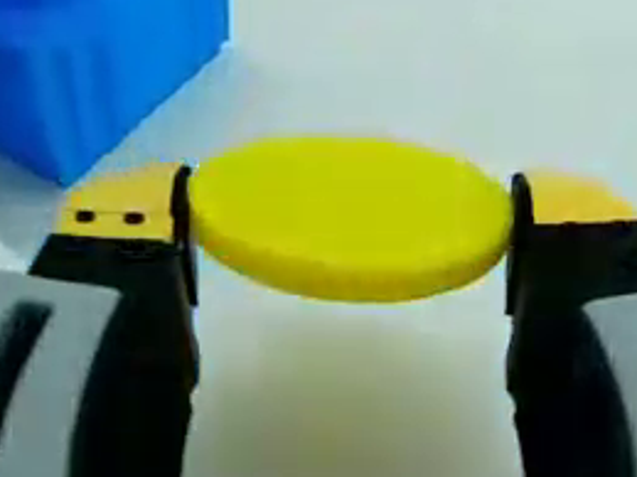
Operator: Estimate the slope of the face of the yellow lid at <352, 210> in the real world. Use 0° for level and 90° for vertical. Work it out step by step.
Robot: Normal (right, down, forward): x=0.03, y=-0.78, z=-0.63
Up: x=-0.01, y=-0.67, z=-0.75
Result: 10°
